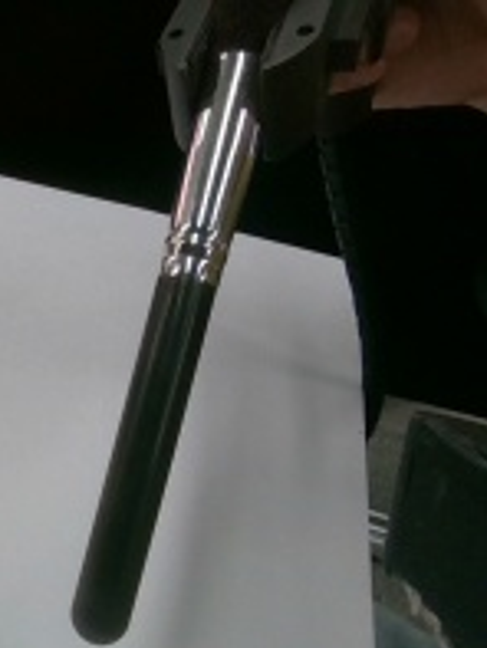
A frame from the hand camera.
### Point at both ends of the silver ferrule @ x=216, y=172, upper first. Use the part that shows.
x=246, y=53 and x=188, y=280

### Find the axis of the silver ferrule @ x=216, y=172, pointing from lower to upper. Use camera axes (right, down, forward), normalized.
(0.21, -0.95, 0.22)

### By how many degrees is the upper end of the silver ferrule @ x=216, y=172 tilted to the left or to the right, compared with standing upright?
left by 4 deg

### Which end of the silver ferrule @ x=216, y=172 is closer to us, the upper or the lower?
lower

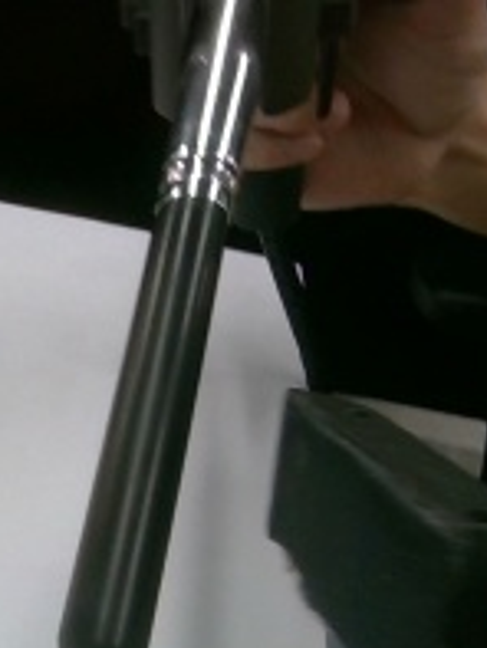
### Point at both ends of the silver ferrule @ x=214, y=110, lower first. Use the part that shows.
x=196, y=210 and x=235, y=0

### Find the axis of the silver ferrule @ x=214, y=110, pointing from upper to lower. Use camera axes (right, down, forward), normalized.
(-0.12, 0.88, -0.47)

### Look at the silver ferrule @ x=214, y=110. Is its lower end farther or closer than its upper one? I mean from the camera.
closer

